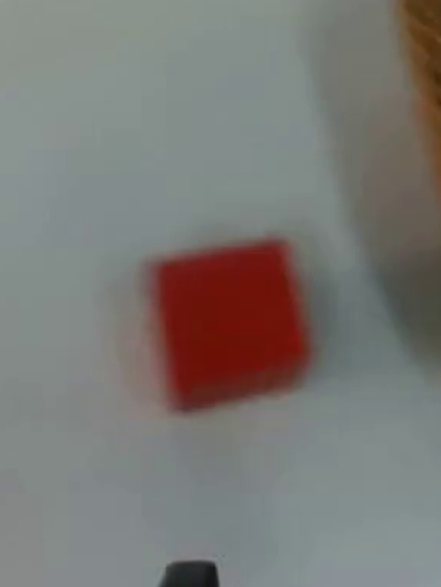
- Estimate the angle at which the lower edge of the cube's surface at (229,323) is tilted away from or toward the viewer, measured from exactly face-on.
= Toward by 20 deg
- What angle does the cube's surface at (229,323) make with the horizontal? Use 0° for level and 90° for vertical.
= 3 deg
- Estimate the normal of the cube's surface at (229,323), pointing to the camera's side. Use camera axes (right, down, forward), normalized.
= (0.05, -0.37, -0.93)
